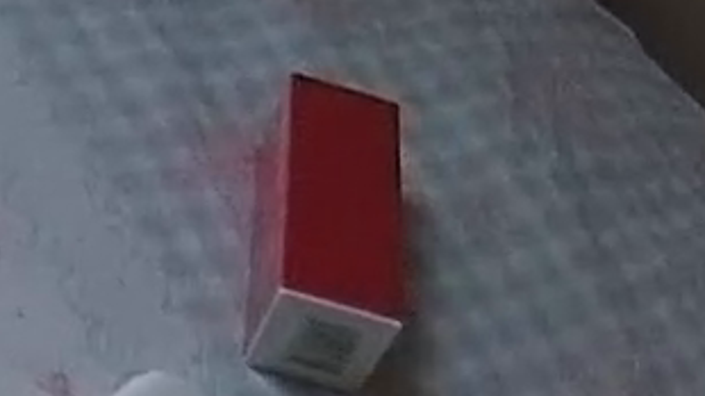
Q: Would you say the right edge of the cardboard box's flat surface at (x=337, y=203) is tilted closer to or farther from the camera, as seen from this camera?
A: Farther.
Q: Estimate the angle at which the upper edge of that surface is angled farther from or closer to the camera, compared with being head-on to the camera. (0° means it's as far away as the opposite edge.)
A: 42° farther.
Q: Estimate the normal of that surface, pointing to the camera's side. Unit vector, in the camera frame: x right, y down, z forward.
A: x=0.36, y=-0.63, z=-0.69
